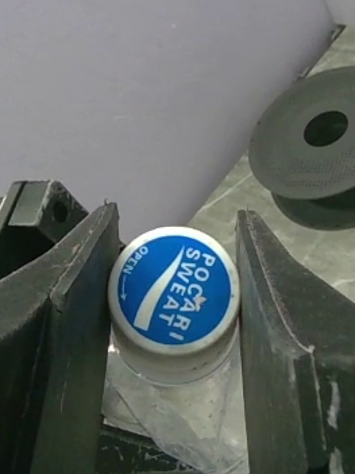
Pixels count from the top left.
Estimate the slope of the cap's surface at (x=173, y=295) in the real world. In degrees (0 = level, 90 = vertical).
35°

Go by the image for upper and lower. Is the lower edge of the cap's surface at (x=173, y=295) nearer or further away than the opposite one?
Nearer

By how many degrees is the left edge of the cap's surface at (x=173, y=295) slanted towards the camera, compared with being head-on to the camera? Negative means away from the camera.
-1

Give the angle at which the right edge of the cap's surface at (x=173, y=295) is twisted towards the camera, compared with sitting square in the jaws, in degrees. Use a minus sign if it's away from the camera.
-2

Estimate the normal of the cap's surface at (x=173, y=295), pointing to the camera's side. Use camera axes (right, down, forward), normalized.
x=-0.01, y=-0.36, z=-0.93

